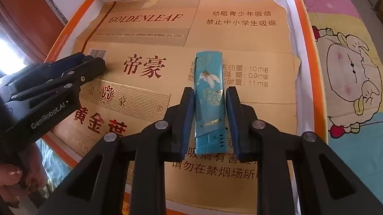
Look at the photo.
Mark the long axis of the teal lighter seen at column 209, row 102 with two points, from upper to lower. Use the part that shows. column 206, row 51 and column 212, row 153
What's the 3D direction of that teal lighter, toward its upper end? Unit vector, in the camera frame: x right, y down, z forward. x=-0.02, y=-0.97, z=0.24
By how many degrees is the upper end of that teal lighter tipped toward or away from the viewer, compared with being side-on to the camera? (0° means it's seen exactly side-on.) Away from the viewer by 17 degrees.
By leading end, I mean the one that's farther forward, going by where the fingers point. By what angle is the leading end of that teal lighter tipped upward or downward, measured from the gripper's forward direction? Upward by 41 degrees.
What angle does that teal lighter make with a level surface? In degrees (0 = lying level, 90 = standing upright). 3 degrees.
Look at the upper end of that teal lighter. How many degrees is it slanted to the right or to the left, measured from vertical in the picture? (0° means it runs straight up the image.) To the left by 4 degrees.
